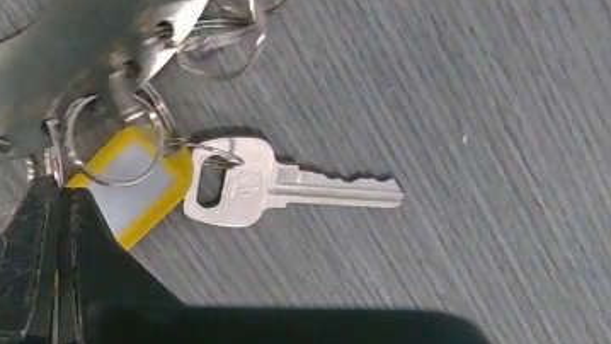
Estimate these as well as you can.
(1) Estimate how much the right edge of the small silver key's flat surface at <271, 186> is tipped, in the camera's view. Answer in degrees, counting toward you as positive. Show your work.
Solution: Normal (right, down, forward): x=0.31, y=0.41, z=-0.85
Result: -18
